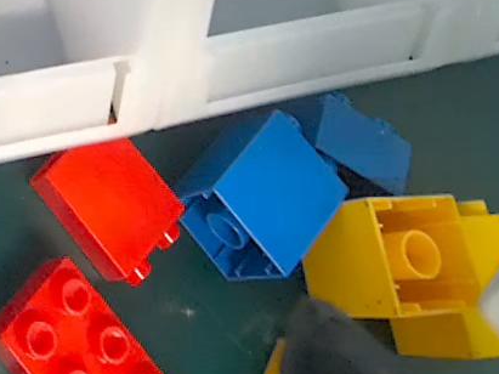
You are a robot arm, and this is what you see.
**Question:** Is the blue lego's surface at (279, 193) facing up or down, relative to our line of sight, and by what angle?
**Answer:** 7 deg up

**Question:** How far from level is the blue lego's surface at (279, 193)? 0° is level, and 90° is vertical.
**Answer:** 2 deg

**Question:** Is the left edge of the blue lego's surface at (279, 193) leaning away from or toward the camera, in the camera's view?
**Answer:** toward

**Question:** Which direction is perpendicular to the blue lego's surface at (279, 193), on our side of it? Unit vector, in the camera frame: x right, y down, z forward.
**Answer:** [0.53, -0.10, -0.84]

